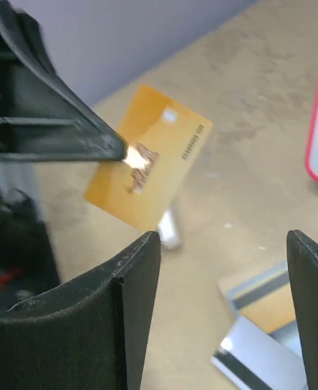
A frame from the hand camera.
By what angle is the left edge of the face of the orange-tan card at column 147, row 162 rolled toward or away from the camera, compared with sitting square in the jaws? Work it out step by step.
Normal (right, down, forward): x=-0.18, y=0.03, z=-0.98
Line between the fingertips: x=0.98, y=0.00, z=-0.19
Result: 0°
